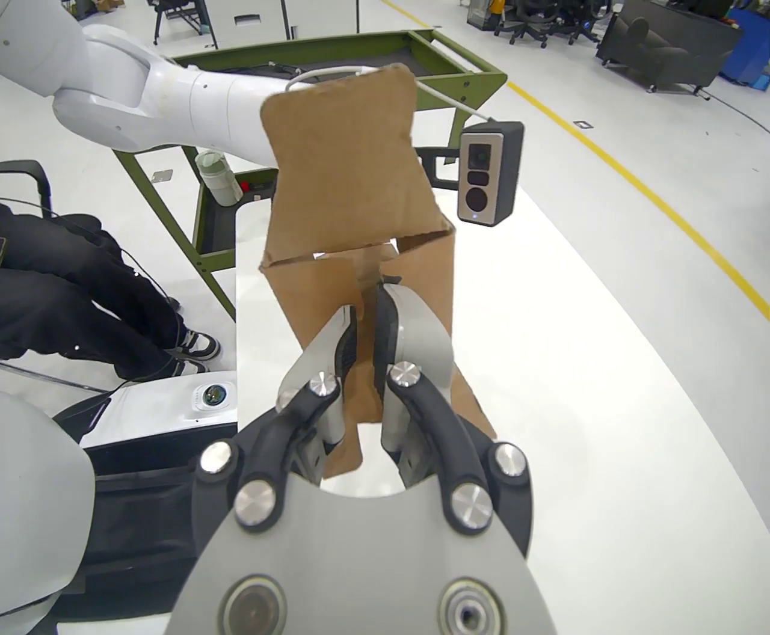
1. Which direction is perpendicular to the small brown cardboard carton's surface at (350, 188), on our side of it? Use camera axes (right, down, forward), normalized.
x=0.21, y=0.59, z=-0.78
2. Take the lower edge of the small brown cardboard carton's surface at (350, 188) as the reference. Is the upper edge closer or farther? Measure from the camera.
Closer.
